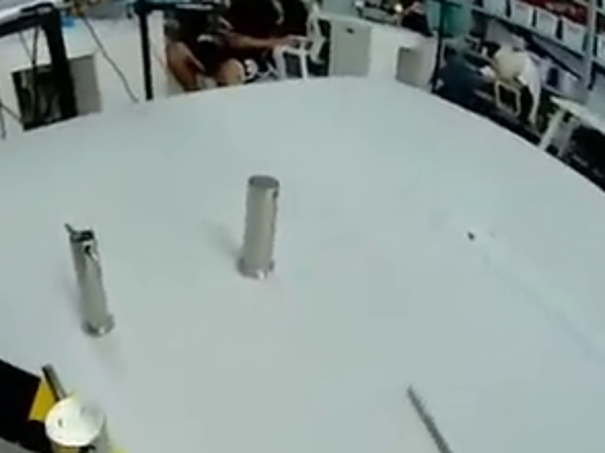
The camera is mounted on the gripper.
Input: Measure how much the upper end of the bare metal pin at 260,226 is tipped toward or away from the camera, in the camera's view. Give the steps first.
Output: Ends: upper 264,175; lower 254,277
Axis, lower to upper (right, down, forward): [0.16, -0.85, -0.50]
Result: Toward by 32 deg.
